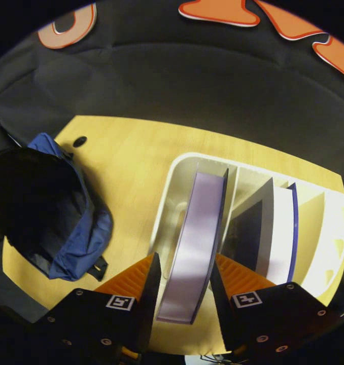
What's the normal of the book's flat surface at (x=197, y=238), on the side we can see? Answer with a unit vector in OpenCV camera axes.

[-0.01, -0.52, -0.85]

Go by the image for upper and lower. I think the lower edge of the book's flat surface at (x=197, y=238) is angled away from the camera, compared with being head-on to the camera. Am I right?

No.

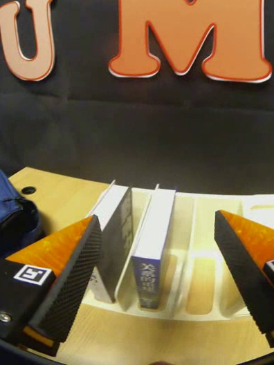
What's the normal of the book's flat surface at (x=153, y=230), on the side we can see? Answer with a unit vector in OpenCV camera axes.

[-0.01, -0.83, -0.55]

